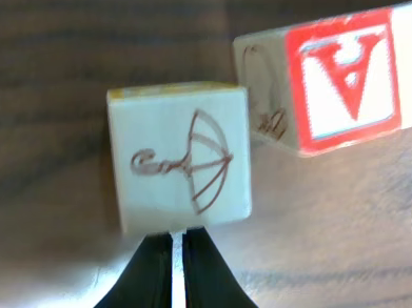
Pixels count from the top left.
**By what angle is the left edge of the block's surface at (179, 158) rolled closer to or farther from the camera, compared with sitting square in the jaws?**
10 deg closer

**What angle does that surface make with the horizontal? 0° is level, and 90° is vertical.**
3 deg

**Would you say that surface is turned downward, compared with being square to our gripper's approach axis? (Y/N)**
N

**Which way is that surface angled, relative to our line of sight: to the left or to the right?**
right

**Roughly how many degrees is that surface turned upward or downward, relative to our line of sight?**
15 deg down

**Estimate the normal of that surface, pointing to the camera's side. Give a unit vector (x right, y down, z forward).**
(0.25, 0.25, -0.94)

